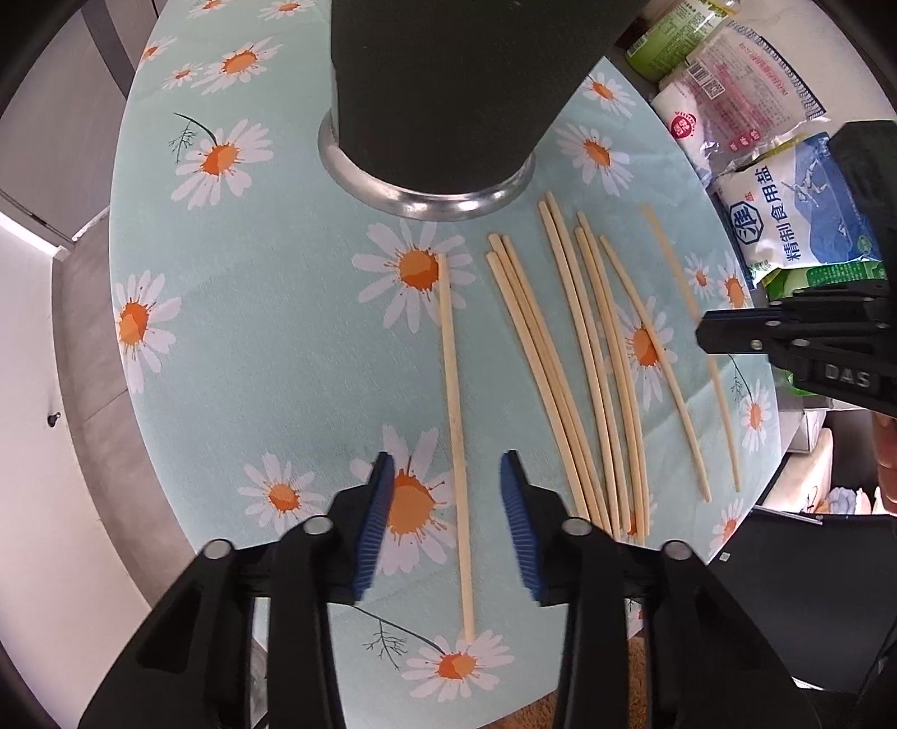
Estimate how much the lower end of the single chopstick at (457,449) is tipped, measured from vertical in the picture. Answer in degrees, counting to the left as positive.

-4

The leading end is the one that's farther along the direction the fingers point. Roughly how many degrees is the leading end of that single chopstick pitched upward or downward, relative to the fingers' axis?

Upward by 72°.

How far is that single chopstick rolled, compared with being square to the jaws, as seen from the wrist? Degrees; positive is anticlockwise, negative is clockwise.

5

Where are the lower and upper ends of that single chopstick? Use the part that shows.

(472,642) and (442,254)

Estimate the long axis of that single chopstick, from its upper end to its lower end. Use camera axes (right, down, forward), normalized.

x=0.08, y=0.99, z=-0.08

